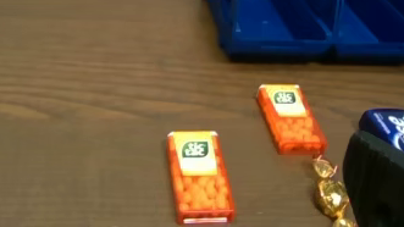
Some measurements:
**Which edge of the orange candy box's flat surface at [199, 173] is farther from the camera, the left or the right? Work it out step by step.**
Normal (right, down, forward): x=0.15, y=-0.65, z=-0.75
Result: Right

